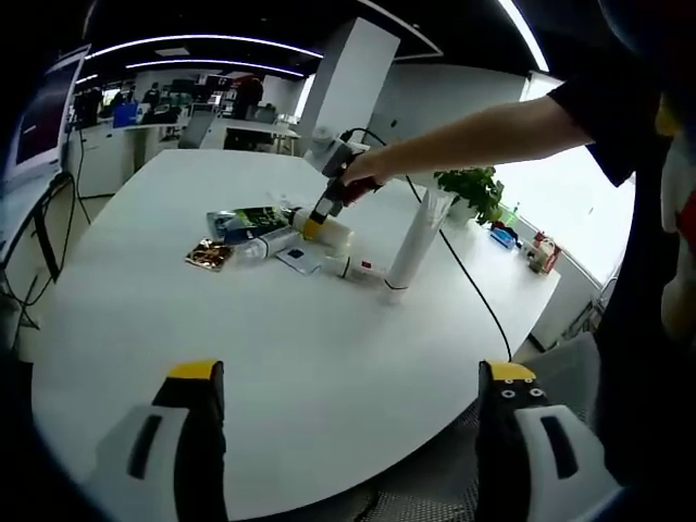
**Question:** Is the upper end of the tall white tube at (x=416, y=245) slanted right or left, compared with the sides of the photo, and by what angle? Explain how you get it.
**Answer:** Ends: upper (x=443, y=189); lower (x=387, y=299)
Result: right by 27°

